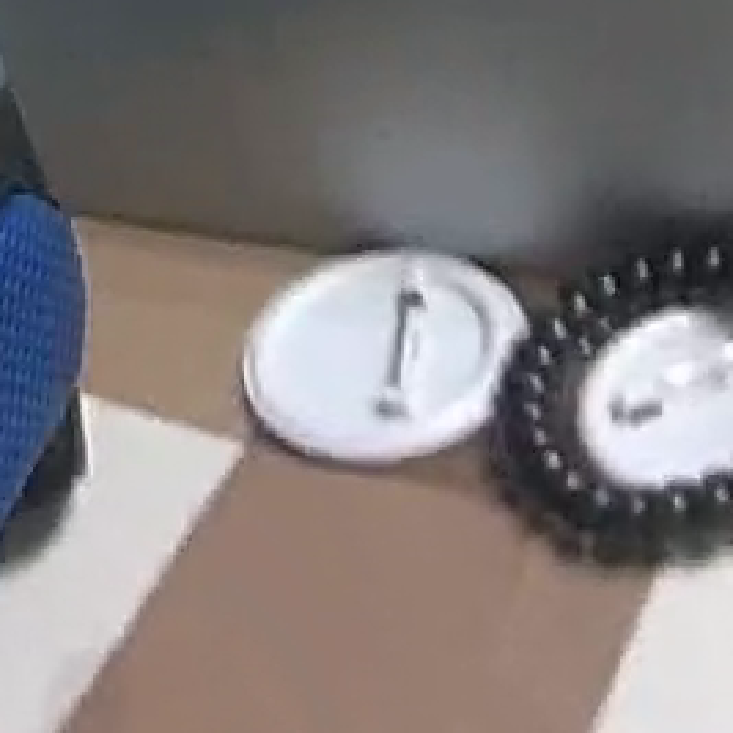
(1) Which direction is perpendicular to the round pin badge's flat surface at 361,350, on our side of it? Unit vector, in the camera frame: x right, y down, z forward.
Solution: [-0.20, -0.69, -0.70]
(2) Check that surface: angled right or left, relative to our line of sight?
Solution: Left.
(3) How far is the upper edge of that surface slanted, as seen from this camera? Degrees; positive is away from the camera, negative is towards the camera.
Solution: 45
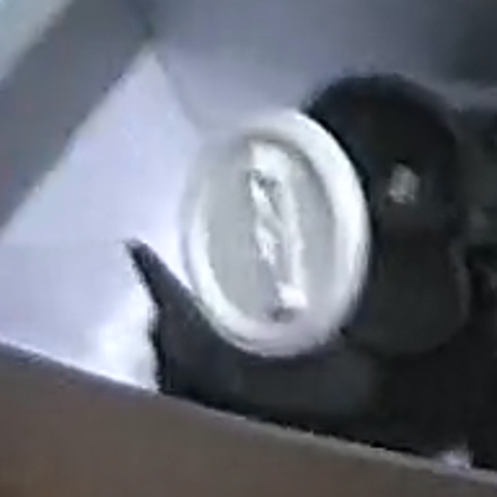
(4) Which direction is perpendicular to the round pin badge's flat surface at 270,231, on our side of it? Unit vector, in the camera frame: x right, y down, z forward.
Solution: [-0.72, -0.01, -0.69]
